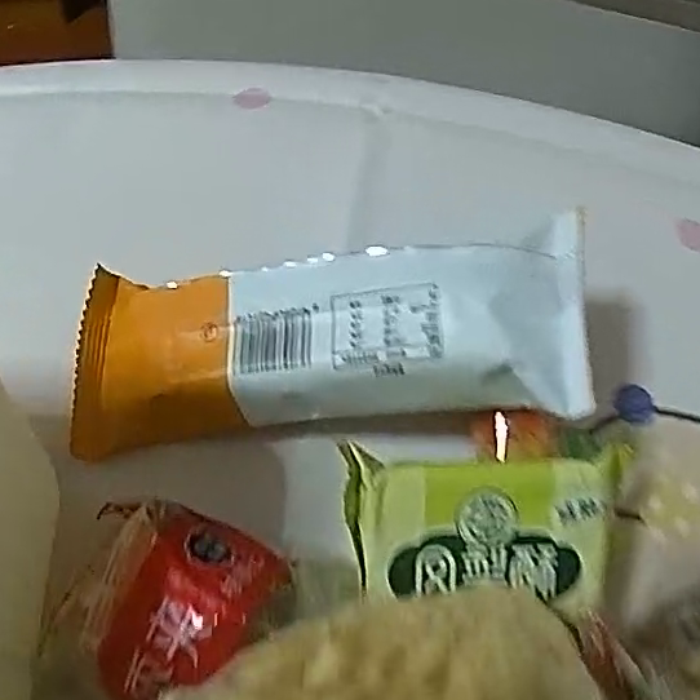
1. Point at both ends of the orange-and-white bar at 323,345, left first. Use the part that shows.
62,390 and 587,323
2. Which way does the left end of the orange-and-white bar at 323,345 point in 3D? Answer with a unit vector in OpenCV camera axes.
(-0.98, 0.11, 0.18)
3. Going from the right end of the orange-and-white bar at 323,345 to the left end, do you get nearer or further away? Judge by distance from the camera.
further away
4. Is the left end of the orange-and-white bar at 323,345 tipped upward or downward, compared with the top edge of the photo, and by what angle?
7° downward
